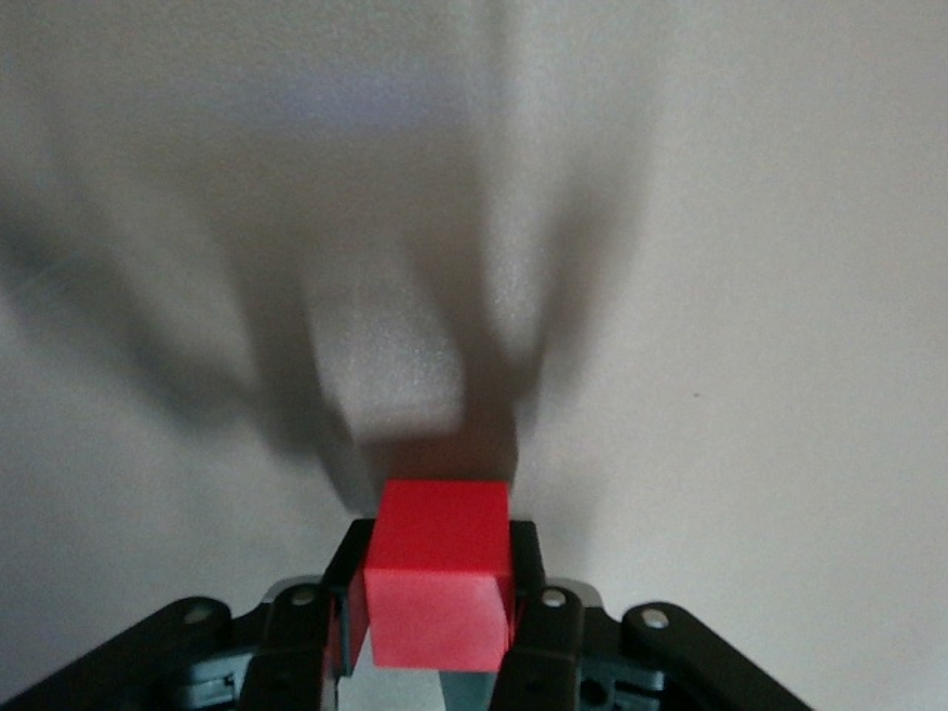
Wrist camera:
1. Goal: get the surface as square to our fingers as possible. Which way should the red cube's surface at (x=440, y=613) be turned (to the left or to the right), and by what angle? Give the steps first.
Normal (right, down, forward): x=-0.04, y=0.32, z=-0.95
Fingers: x=0.01, y=-0.08, z=1.00
Result: turn it 2° to the right
